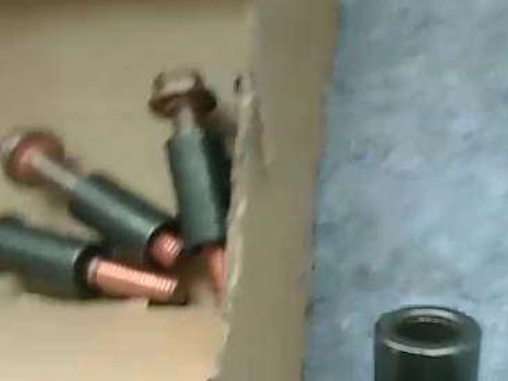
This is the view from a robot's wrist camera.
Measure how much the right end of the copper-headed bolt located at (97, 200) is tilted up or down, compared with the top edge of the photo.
Down by 34°

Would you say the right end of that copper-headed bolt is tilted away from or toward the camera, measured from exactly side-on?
Toward

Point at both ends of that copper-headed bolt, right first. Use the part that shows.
(180, 257) and (4, 136)

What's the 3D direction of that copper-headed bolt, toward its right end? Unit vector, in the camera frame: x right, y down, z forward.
(0.70, 0.43, -0.57)

